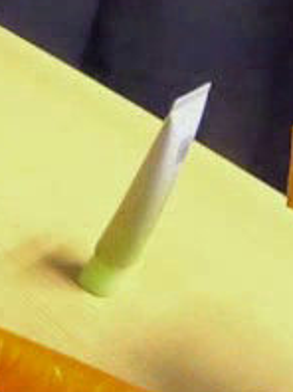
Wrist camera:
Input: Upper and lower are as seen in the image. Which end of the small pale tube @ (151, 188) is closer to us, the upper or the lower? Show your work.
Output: Ends: upper (199, 80); lower (92, 291)
Axis, lower to upper (right, down, forward): [0.35, -0.78, -0.52]
Result: Upper.
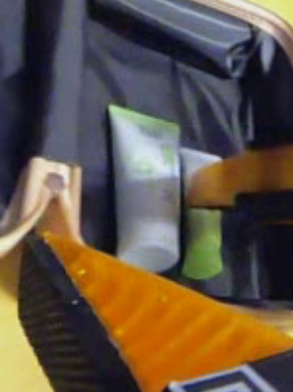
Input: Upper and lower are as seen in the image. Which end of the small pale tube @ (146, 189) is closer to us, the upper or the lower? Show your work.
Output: Ends: upper (138, 104); lower (149, 273)
Axis, lower to upper (right, down, forward): [-0.07, -0.80, 0.59]
Result: Lower.
